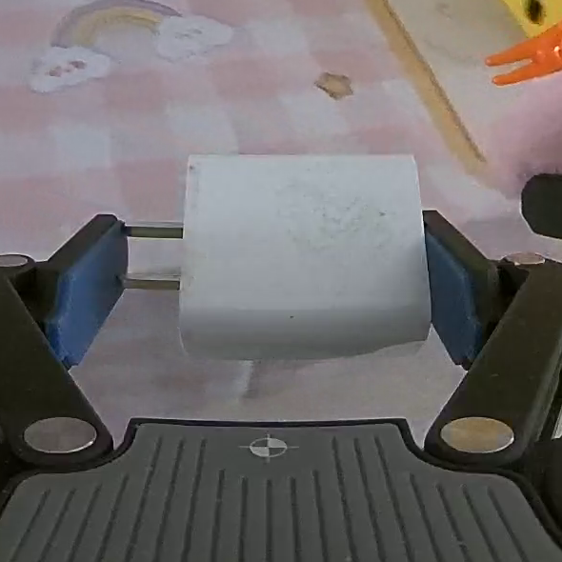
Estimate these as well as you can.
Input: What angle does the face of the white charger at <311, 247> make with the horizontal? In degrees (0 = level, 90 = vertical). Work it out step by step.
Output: Normal (right, down, forward): [-0.01, -0.37, -0.93]
Up: [0.15, -0.48, -0.87]
Result: 12°
